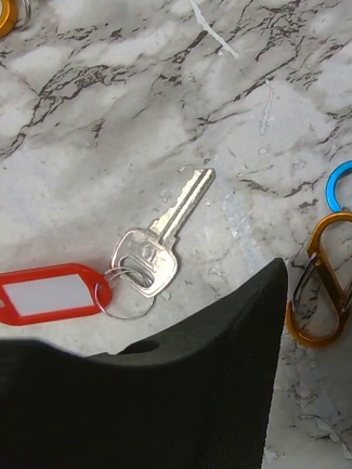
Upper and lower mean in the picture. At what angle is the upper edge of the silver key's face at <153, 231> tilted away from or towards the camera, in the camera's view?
0°

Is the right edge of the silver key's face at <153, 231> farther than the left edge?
No

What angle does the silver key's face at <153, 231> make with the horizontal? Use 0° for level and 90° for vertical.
2°

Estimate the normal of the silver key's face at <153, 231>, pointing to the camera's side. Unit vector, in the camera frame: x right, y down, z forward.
x=-0.45, y=0.01, z=-0.89

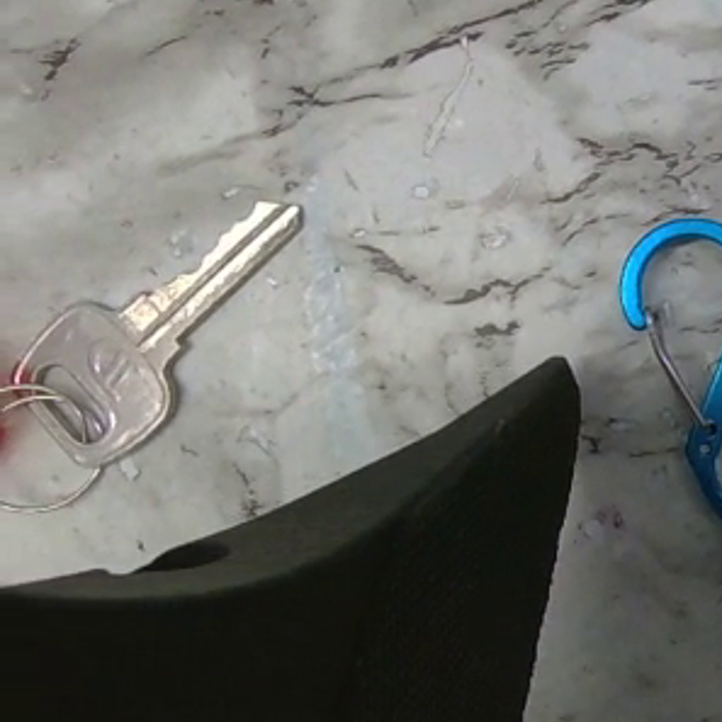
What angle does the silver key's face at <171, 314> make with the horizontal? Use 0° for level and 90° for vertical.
2°

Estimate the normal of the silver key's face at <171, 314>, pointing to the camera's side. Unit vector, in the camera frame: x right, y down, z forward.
x=-0.37, y=0.06, z=-0.93

